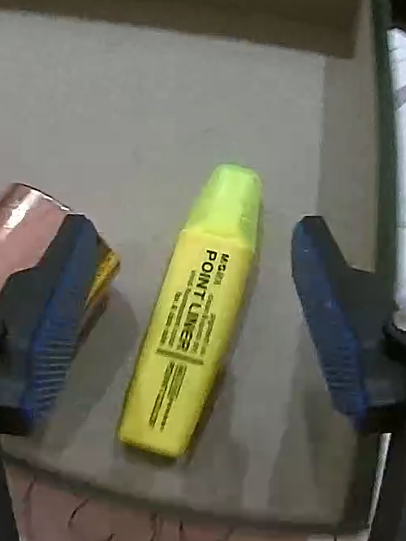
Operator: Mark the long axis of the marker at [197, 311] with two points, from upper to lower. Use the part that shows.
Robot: [241, 165] and [148, 454]
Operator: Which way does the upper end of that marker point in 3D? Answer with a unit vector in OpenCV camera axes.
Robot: (0.28, -0.90, 0.32)
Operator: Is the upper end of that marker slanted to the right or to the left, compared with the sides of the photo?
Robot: right
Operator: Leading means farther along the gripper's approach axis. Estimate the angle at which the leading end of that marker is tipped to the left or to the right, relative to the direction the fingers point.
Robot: 21 degrees right
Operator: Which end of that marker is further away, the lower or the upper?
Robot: upper
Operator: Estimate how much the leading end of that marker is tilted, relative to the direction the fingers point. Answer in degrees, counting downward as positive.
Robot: -37
